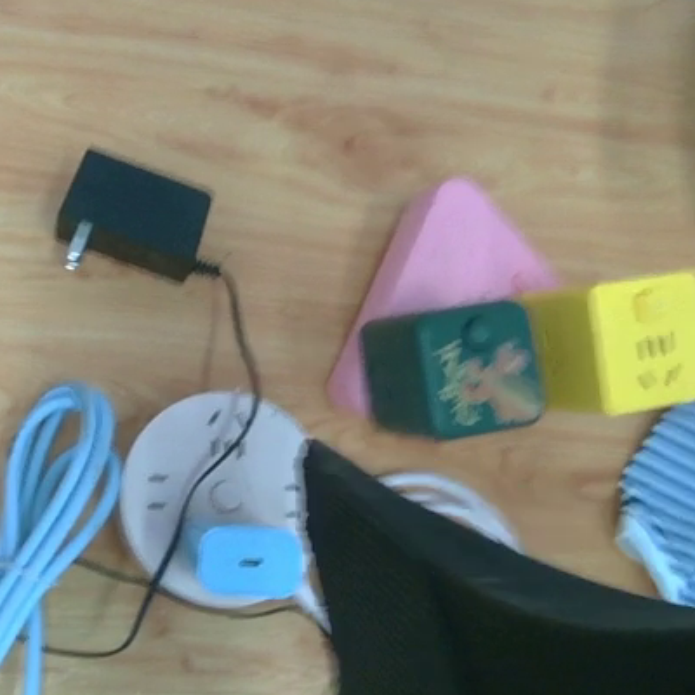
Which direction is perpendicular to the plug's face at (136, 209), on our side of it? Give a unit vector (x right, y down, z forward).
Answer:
x=0.40, y=-0.28, z=-0.87
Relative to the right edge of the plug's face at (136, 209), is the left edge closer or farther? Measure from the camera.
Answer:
closer
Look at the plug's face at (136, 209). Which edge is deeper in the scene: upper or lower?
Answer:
upper
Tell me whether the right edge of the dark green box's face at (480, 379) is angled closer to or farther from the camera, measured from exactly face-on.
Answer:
farther
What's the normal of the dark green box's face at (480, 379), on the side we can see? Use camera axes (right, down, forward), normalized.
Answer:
x=0.43, y=-0.06, z=-0.90
